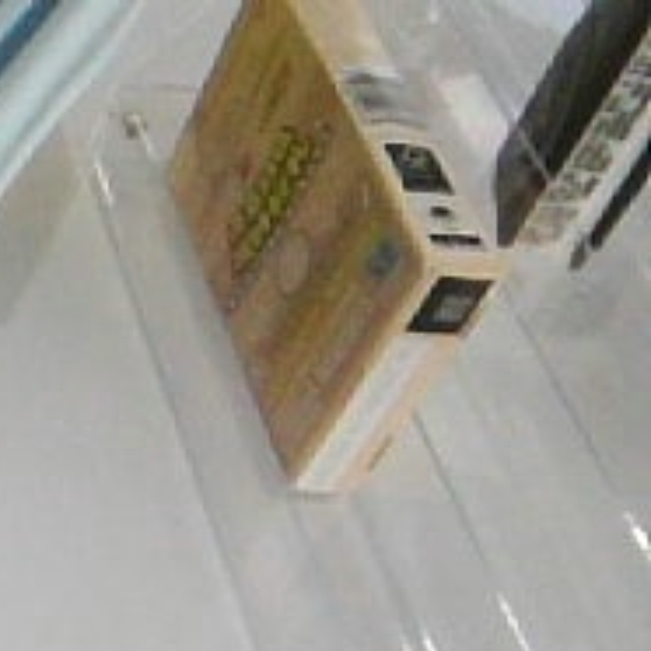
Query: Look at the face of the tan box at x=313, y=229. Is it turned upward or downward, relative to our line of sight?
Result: up
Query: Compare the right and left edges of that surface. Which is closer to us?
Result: right
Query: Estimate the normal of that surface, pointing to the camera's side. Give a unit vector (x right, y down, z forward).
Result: [-0.86, -0.11, -0.50]
